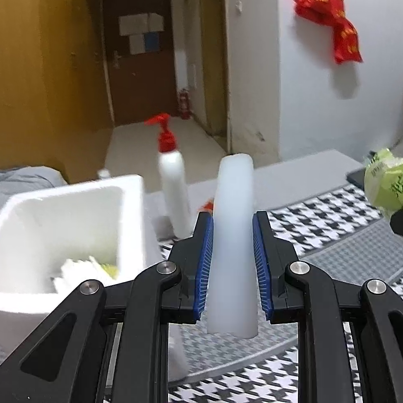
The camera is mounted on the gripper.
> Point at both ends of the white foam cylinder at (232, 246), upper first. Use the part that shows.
(234, 154) and (231, 338)
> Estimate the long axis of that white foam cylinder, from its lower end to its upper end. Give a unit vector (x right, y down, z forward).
(0.09, -0.83, 0.55)
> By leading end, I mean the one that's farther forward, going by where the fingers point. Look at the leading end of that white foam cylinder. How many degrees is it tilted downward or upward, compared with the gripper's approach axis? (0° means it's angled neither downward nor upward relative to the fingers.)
up by 30 degrees
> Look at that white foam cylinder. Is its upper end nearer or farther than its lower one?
farther
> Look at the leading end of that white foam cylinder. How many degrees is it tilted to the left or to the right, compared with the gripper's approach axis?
right by 1 degree
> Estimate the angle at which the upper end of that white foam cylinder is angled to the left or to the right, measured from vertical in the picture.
right by 1 degree
